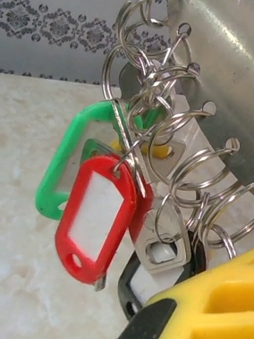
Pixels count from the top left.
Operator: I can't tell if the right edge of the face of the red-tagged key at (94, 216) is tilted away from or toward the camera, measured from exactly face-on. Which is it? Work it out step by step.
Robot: Normal (right, down, forward): [-0.66, 0.22, -0.72]
Result: Toward the camera.
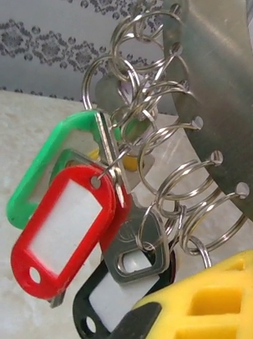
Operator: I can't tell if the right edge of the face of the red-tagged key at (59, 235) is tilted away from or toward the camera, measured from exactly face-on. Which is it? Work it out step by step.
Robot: Normal (right, down, forward): [-0.54, 0.08, -0.84]
Result: Toward the camera.
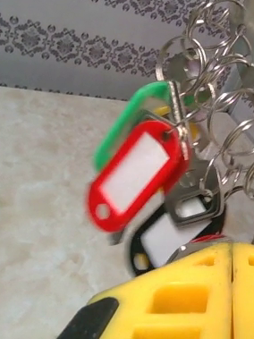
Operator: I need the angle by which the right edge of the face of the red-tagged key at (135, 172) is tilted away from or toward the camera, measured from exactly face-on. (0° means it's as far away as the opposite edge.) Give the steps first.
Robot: Normal (right, down, forward): [-0.54, 0.01, -0.84]
Result: 31° toward the camera.
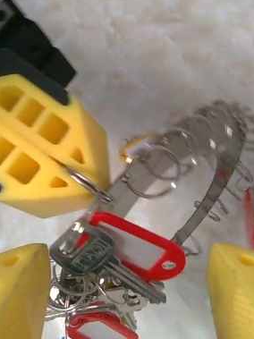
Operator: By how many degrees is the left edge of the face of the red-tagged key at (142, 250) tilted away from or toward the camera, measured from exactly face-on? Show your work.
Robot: Normal (right, down, forward): [-0.05, 0.50, -0.86]
Result: 1° away from the camera.
